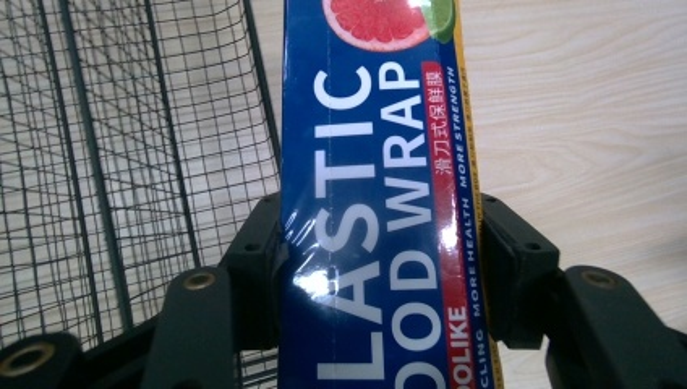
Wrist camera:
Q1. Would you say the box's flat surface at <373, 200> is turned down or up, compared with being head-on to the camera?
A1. Up

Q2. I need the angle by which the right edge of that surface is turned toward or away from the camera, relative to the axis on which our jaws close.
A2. Toward by 3°

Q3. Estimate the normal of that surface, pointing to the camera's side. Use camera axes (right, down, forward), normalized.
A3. [-0.05, -0.24, -0.97]

